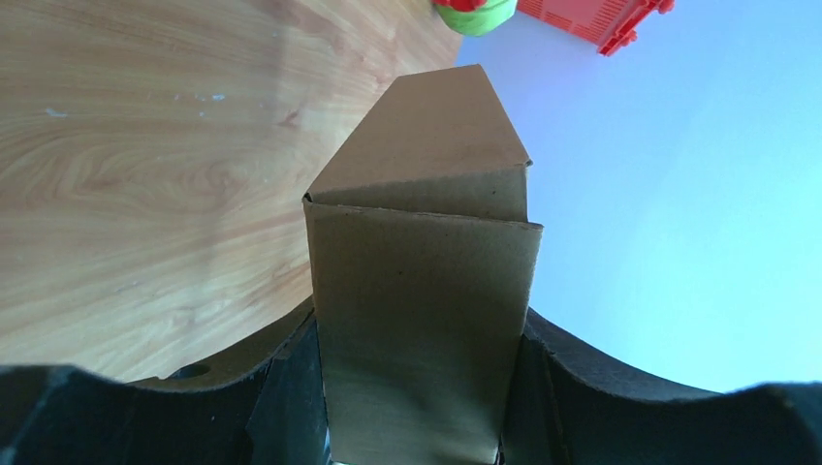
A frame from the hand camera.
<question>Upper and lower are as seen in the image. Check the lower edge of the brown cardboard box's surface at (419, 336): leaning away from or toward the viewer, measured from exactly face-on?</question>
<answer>away</answer>
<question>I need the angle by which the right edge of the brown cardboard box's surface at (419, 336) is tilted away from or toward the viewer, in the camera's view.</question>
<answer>4 deg toward</answer>
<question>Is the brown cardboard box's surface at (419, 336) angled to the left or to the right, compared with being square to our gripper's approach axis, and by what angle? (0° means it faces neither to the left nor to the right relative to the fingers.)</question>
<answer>4 deg left</answer>
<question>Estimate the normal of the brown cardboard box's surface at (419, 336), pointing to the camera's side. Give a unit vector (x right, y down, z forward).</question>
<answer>[-0.07, 0.47, -0.88]</answer>
